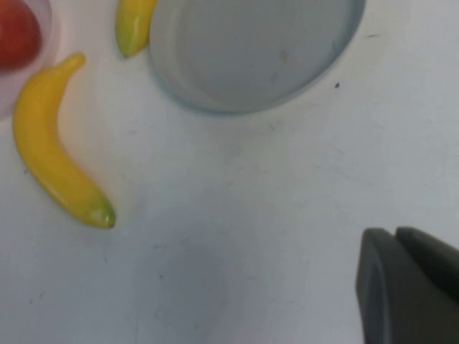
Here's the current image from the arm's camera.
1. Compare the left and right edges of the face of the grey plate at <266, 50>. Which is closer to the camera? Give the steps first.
Normal (right, down, forward): [-0.34, -0.32, -0.88]
Result: The right edge.
